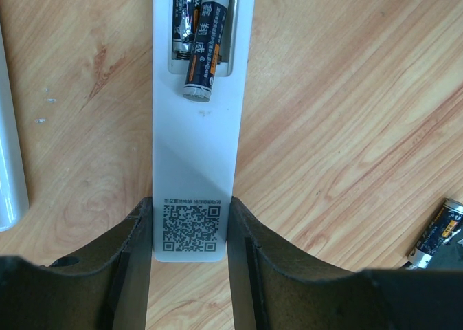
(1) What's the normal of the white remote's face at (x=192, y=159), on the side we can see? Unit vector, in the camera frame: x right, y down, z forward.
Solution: [0.17, 0.33, -0.93]
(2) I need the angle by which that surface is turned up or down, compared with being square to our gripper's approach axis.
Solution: 31° up
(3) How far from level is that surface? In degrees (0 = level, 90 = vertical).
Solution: 2°
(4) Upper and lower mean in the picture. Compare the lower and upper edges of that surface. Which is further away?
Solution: the lower edge
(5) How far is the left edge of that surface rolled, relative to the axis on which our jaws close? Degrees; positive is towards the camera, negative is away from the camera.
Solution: 3
